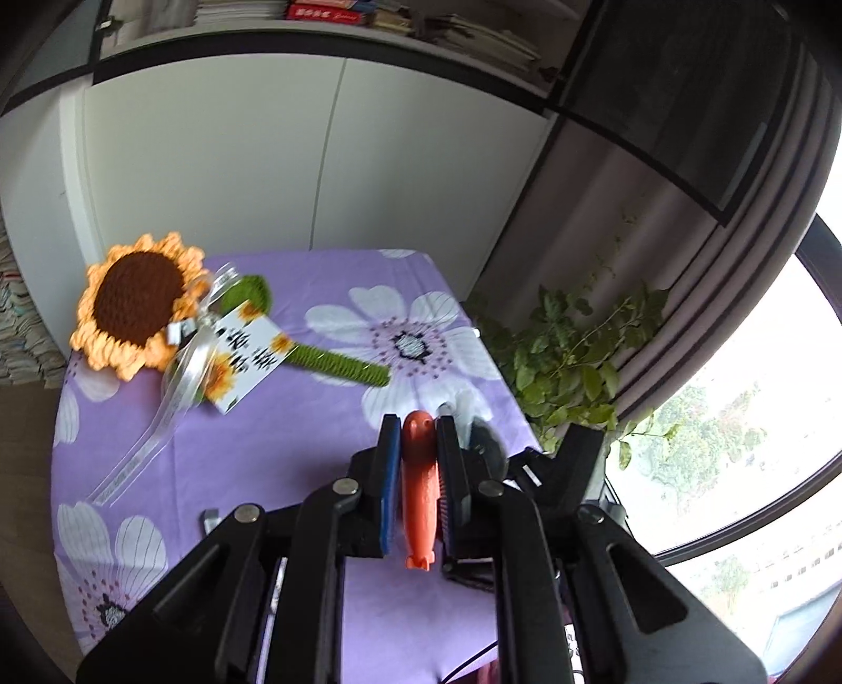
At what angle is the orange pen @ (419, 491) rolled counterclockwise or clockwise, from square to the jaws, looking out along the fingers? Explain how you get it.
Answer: Ends: upper (416, 411); lower (421, 570)
Axis, lower to upper (right, down, forward): x=-0.02, y=-0.99, z=0.13
Fingers: x=-0.01, y=-0.26, z=0.97
Result: 2° counterclockwise
